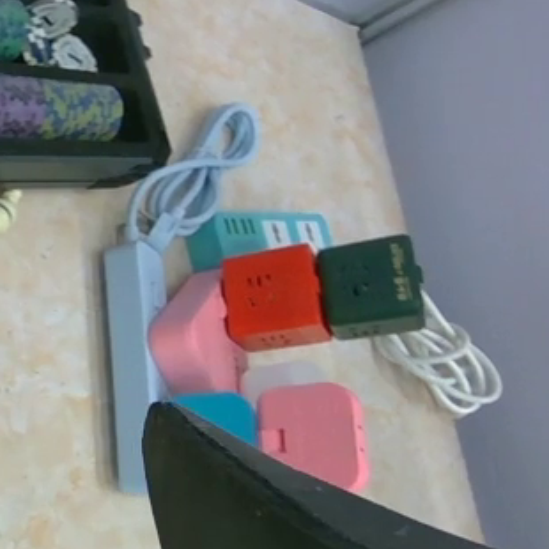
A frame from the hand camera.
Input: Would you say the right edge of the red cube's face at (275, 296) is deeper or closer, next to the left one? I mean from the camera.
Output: closer
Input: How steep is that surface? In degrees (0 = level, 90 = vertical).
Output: 67 deg
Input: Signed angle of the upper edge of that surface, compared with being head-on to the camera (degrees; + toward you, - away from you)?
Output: -22
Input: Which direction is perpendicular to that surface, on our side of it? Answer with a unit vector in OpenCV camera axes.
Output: x=-0.23, y=-0.39, z=-0.89
